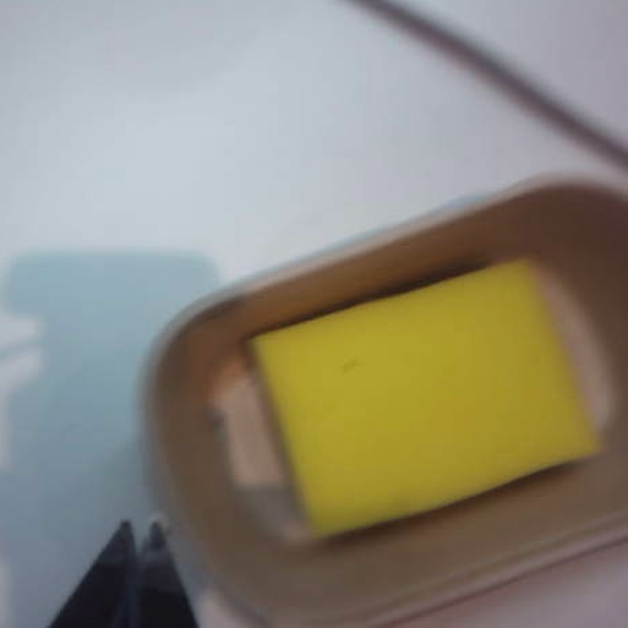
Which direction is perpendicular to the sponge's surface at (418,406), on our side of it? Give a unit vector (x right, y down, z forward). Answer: (0.15, -0.11, -0.98)
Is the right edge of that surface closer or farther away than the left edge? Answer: farther away
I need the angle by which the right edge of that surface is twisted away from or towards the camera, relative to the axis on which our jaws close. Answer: away by 2 degrees
